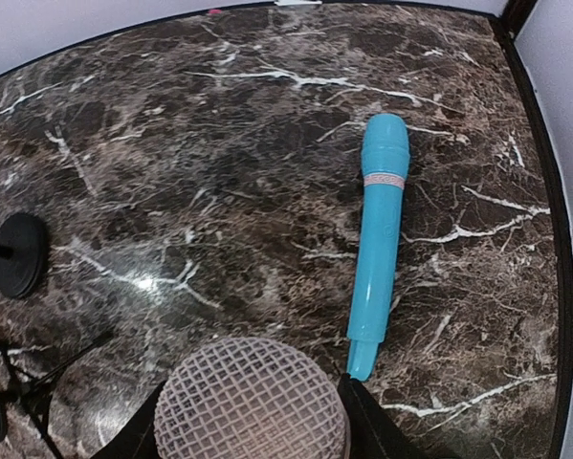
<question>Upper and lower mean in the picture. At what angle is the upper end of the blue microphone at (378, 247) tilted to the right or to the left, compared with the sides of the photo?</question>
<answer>to the right by 6°</answer>
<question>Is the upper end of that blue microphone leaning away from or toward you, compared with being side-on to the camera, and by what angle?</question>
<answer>away from me by 7°</answer>
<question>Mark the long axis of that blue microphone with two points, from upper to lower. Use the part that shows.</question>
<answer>(385, 113) and (358, 379)</answer>
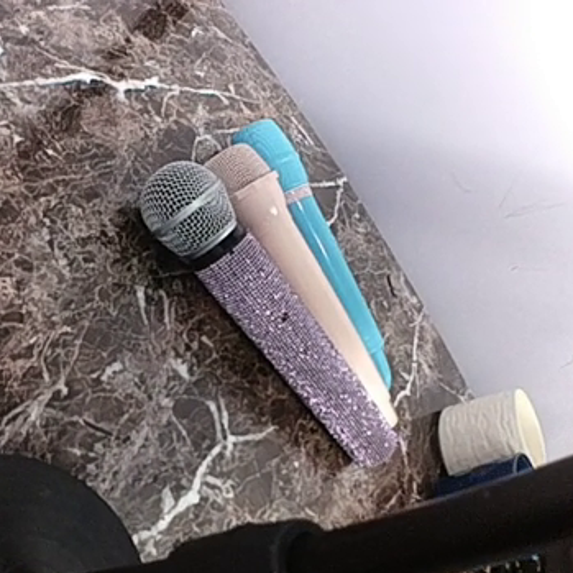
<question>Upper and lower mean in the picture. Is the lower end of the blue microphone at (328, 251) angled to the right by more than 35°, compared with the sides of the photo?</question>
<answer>no</answer>
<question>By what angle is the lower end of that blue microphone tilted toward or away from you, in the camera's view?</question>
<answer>away from me by 2°</answer>
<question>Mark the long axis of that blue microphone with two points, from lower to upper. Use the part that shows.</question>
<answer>(392, 385) and (260, 119)</answer>
